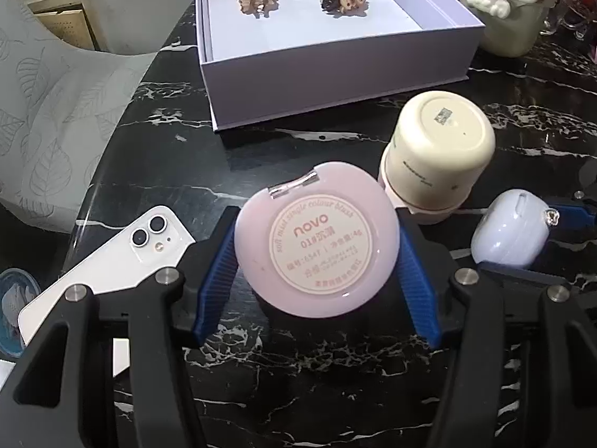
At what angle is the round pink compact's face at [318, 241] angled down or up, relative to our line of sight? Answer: 12° up
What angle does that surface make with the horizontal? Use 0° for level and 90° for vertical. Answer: 8°
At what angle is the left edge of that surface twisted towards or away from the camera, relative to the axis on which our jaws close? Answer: 1° towards the camera
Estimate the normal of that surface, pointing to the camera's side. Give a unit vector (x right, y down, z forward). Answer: [-0.02, -0.26, -0.97]
